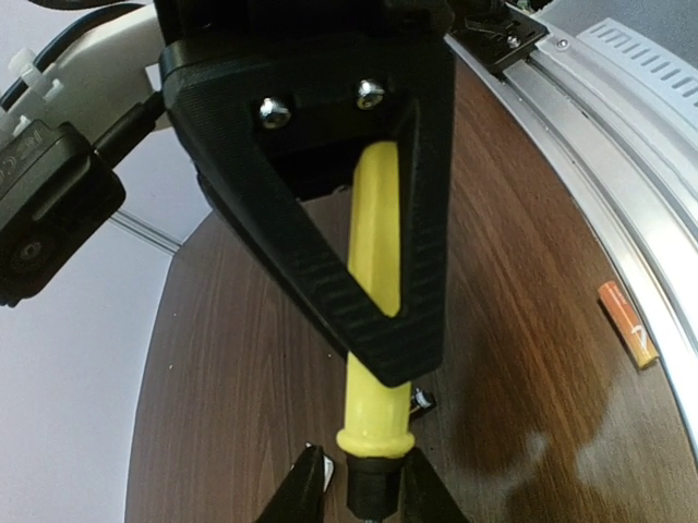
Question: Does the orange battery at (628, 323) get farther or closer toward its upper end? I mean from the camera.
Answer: farther

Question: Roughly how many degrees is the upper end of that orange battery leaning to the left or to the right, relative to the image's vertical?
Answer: 29° to the left

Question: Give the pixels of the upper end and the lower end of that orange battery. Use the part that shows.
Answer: (604, 284) and (649, 364)

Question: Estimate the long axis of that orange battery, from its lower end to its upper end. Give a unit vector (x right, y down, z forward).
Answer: [-0.09, -0.71, 0.70]

